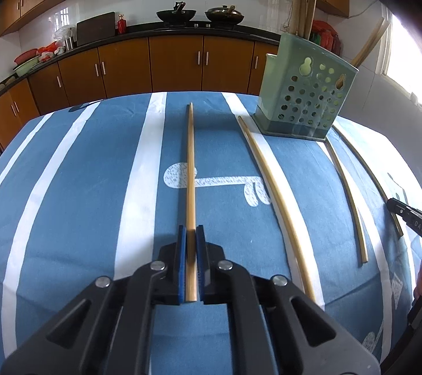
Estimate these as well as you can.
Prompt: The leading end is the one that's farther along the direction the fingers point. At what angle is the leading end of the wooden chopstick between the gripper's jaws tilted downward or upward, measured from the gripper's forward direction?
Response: 35° up

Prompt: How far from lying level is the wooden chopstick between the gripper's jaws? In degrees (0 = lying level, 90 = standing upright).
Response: 1°

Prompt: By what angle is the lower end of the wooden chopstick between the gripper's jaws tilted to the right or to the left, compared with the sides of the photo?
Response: 0°

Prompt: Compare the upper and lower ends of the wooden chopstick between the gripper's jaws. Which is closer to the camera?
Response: lower

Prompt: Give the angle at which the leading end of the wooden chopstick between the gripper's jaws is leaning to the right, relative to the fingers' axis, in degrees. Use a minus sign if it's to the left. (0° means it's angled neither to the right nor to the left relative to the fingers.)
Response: 0

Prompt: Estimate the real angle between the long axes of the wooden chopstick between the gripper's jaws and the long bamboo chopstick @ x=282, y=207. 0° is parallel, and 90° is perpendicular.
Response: 5°

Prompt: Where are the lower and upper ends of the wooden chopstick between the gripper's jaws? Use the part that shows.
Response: x=191, y=301 and x=190, y=102

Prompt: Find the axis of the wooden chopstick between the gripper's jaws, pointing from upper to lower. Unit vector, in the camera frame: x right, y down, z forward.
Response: x=0.07, y=0.77, z=-0.63

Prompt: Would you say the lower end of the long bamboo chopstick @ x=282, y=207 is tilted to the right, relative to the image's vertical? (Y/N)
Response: Y

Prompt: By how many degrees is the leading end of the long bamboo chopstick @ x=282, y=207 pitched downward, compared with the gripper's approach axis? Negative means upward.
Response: -36

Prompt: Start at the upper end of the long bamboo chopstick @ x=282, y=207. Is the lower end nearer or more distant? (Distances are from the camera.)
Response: nearer

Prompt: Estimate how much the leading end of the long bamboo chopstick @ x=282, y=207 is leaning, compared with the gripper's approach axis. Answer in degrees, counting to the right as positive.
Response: -6

